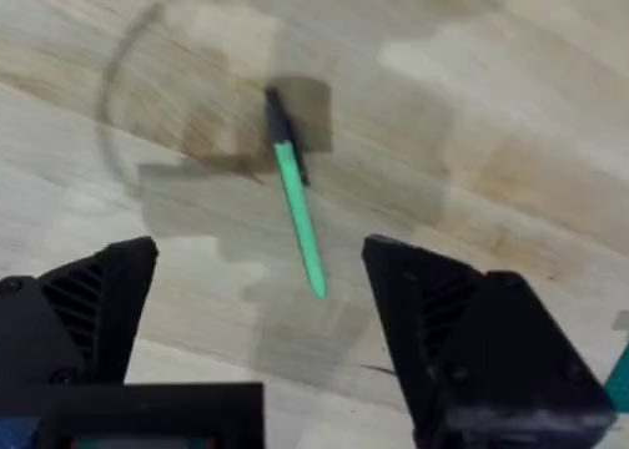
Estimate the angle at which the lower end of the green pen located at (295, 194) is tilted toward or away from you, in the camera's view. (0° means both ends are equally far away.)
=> 21° away
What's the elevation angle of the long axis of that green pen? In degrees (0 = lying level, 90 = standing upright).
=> 1°
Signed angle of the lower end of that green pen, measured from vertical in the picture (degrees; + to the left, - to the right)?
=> -13
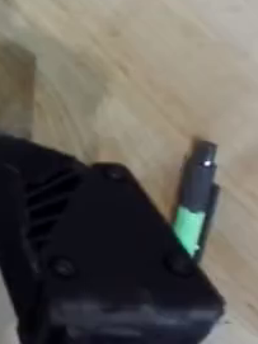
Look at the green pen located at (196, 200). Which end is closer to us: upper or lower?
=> upper
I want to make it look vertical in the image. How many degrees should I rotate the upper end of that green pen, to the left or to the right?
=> turn it 7° left
